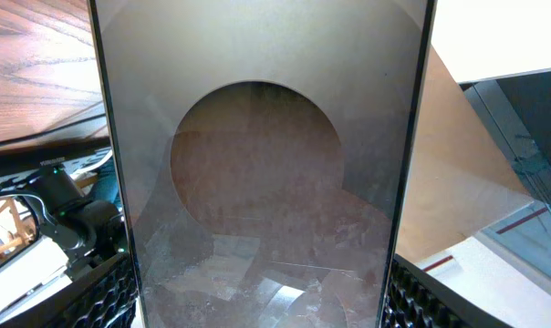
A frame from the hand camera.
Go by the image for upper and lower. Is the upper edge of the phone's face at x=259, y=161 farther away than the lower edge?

no

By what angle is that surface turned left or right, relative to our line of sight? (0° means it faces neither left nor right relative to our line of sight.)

3° left

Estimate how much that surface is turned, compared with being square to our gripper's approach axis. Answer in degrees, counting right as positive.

-2

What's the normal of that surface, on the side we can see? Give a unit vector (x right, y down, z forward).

(0.01, 0.30, -0.96)

